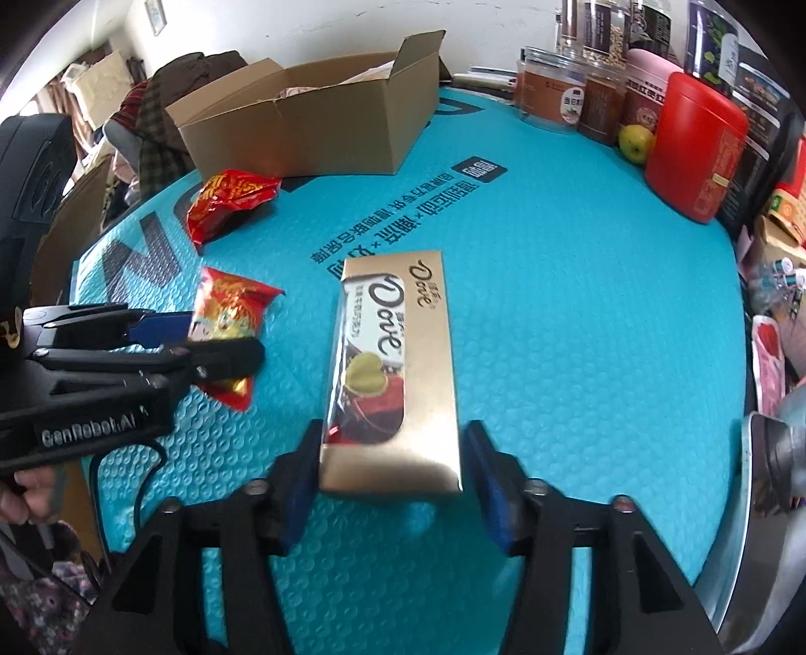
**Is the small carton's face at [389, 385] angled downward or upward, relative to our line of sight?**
Upward

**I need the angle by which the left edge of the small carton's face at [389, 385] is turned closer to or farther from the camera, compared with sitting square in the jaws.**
6° farther from the camera

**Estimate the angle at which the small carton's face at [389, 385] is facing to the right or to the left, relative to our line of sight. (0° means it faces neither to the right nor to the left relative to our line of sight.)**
8° to the left

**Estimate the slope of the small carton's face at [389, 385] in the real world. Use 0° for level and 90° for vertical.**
1°

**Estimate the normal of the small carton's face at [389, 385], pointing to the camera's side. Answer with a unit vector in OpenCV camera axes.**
(-0.09, -0.55, -0.83)

